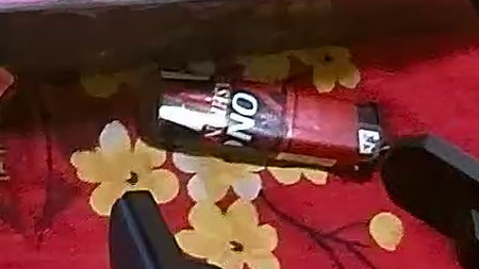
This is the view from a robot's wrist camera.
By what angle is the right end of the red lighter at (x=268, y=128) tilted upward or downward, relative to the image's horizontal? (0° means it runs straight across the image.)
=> 10° down
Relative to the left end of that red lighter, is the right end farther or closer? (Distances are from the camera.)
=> farther
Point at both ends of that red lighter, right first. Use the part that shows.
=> (x=391, y=150) and (x=145, y=105)
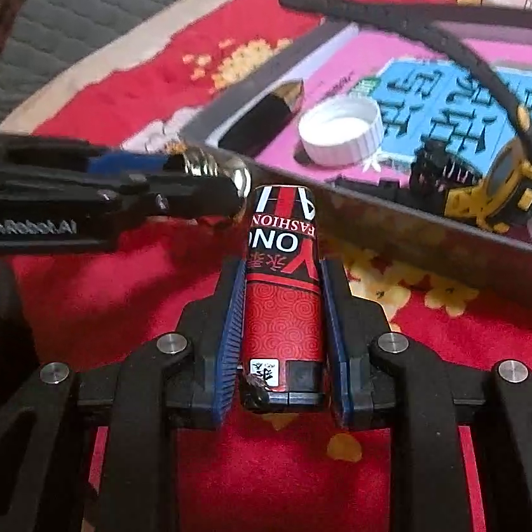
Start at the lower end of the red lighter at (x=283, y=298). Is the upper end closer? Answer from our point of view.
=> no
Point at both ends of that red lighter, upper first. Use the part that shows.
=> (x=281, y=185) and (x=286, y=411)
